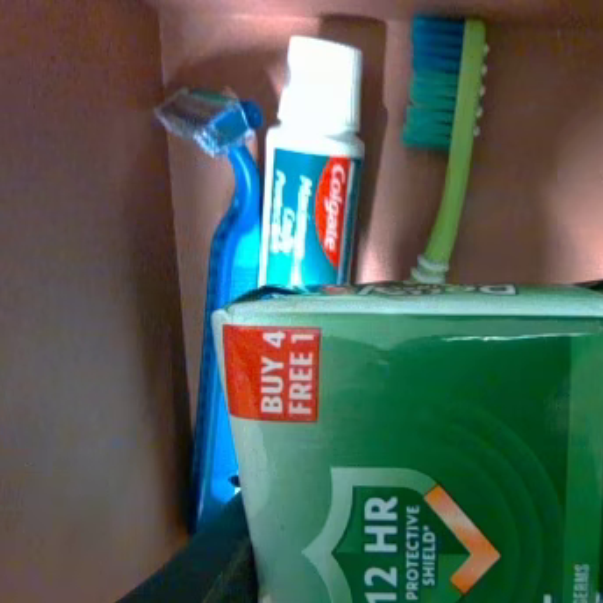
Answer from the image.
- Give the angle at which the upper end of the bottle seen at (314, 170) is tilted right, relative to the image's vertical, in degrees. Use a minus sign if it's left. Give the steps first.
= Ends: upper (325, 40); lower (303, 289)
Result: 5
